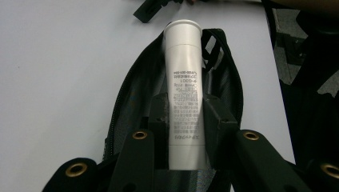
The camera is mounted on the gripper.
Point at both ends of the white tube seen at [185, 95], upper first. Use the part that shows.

[183, 19] and [186, 170]

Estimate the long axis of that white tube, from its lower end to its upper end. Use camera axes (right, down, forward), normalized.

(0.01, -0.95, 0.31)

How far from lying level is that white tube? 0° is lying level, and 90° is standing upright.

15 deg.

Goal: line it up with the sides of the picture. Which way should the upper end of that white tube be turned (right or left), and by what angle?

Turn it right by 1 deg.

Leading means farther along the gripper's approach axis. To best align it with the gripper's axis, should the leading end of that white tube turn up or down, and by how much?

Turn it down by 55 deg.

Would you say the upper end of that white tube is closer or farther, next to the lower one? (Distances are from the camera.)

Farther.

